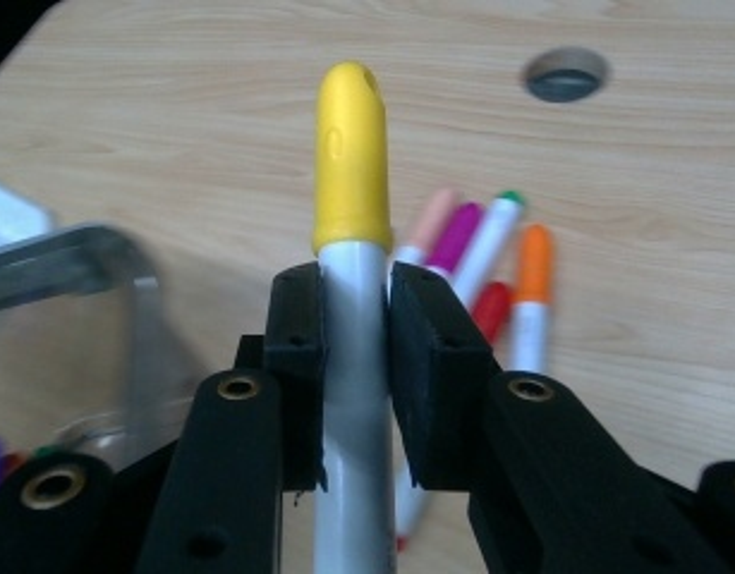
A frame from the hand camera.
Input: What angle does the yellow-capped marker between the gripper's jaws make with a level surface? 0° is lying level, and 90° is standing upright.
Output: 16 deg
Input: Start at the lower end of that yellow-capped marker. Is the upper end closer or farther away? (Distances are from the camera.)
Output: farther away
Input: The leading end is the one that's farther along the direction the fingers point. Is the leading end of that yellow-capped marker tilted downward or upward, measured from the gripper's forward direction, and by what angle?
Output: up by 60 deg
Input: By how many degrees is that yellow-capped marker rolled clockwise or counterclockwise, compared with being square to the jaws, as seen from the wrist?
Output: CW by 1 deg
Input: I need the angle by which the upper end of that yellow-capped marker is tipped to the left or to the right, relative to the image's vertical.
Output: 0 deg
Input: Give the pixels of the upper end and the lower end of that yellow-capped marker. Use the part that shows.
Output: (352, 63) and (351, 252)
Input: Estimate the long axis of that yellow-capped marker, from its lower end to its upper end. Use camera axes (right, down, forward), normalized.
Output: [0.00, -0.98, 0.21]
